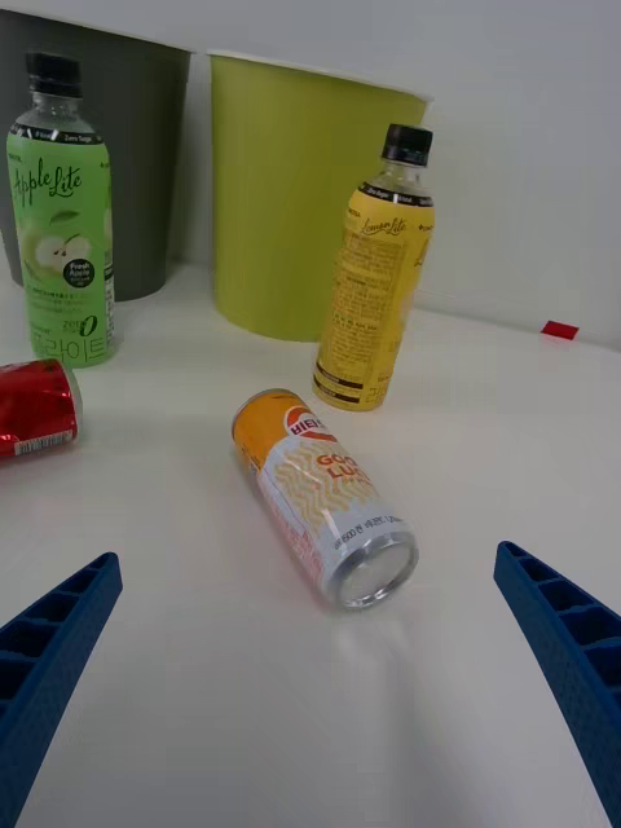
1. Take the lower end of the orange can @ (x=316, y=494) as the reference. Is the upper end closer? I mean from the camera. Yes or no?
No.
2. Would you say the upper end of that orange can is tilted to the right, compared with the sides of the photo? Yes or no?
No.
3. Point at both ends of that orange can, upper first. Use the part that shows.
(x=252, y=397) and (x=385, y=597)
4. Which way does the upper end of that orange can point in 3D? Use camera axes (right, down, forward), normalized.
[-0.45, -0.58, 0.68]
